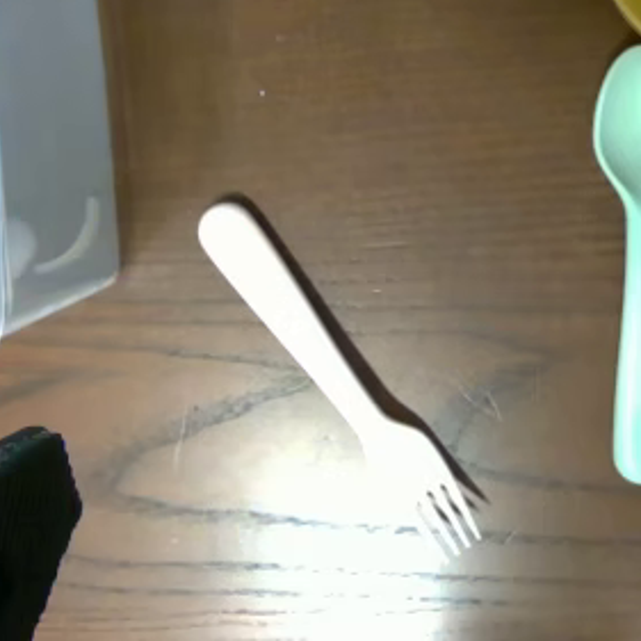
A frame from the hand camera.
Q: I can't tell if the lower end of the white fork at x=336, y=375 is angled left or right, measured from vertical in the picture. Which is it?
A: Right.
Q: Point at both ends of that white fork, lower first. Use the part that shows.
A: x=470, y=548 and x=208, y=210
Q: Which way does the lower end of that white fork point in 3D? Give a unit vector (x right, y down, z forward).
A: (0.61, 0.79, 0.06)
